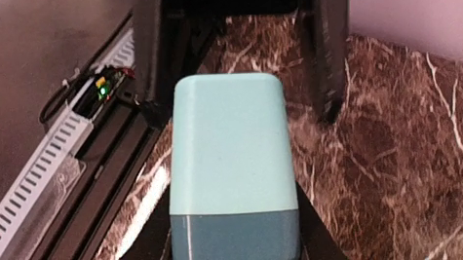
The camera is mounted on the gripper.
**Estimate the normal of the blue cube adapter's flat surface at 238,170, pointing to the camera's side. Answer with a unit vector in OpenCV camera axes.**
(0.02, -0.28, -0.96)

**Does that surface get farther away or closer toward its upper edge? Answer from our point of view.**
Farther away

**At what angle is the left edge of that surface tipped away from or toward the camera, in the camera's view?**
2 deg toward the camera

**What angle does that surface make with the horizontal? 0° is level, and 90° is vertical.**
16 deg

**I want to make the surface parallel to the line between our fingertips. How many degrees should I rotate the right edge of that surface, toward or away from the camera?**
Turn it 2 deg toward the camera

